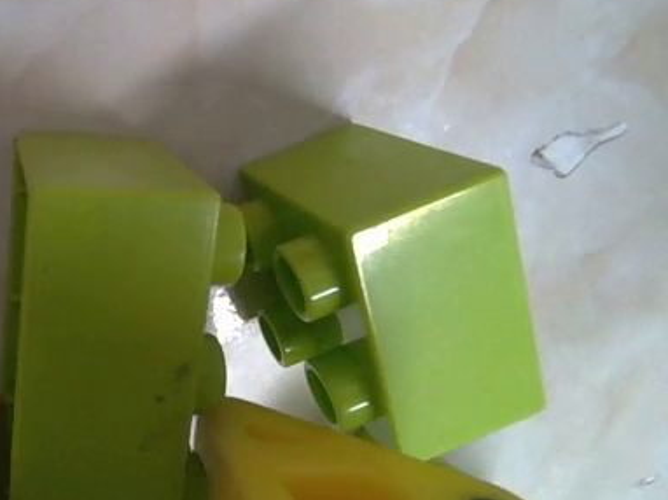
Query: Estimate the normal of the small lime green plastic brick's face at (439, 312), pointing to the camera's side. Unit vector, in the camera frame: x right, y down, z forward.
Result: [0.44, 0.32, -0.84]
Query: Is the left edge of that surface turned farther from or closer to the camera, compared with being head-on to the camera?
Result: Closer.
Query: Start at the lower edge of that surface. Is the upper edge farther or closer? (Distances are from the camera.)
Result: Closer.
